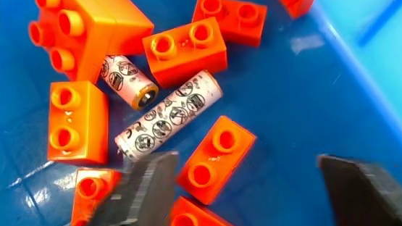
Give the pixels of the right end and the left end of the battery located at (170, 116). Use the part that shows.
(215, 81) and (123, 153)
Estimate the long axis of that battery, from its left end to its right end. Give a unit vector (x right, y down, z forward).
[0.78, -0.61, 0.14]
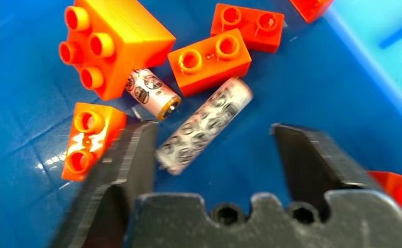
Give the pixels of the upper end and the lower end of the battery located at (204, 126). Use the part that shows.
(243, 82) and (164, 169)
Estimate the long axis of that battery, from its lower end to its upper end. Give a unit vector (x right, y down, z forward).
[0.67, -0.74, 0.07]
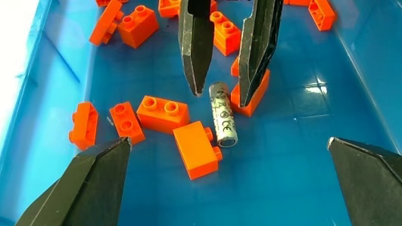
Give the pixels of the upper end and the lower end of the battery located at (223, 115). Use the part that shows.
(217, 82) and (228, 147)
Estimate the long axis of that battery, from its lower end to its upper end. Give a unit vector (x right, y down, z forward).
[-0.09, -0.81, 0.57]
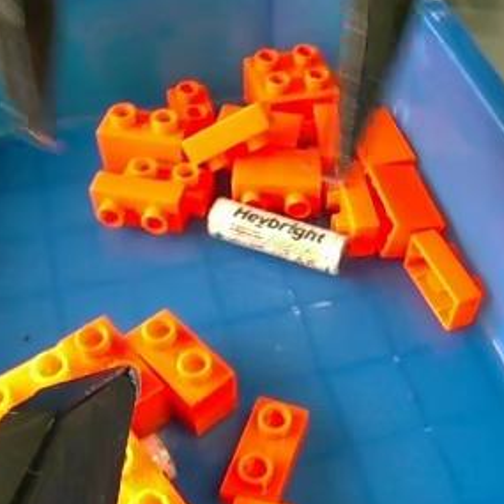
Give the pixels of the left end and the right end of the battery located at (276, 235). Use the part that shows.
(209, 213) and (343, 257)
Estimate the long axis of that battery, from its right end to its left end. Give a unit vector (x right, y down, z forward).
[-0.90, -0.30, 0.32]
